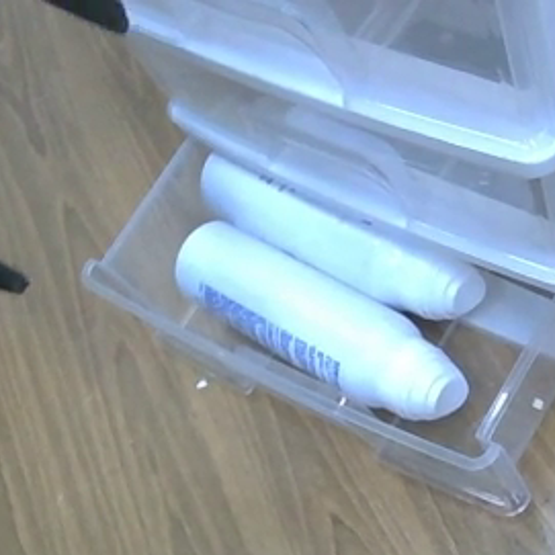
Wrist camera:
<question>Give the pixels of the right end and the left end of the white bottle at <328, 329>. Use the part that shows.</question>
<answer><460, 408> and <183, 243></answer>
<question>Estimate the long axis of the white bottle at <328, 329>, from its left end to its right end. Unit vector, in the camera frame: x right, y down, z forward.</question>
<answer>[0.68, 0.38, -0.63]</answer>
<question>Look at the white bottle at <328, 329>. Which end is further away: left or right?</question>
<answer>left</answer>
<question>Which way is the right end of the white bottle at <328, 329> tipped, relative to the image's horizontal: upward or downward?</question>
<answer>down</answer>
